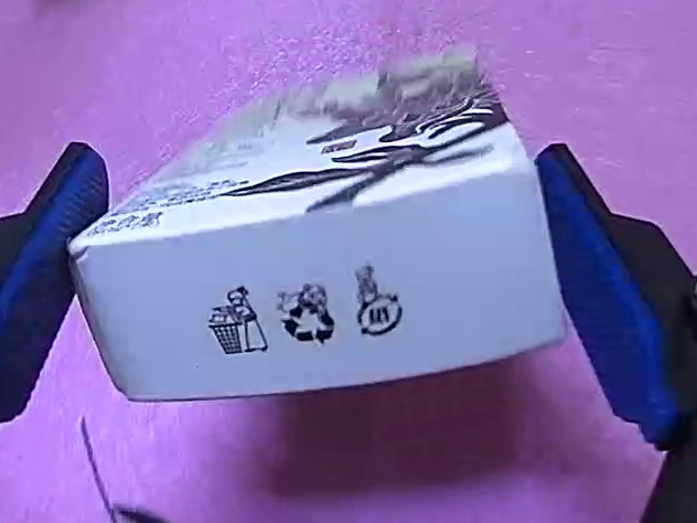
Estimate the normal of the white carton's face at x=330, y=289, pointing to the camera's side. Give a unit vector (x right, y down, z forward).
[-0.02, 0.34, -0.94]
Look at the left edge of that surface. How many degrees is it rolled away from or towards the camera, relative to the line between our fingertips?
4° away
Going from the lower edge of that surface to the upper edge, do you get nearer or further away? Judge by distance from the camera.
nearer
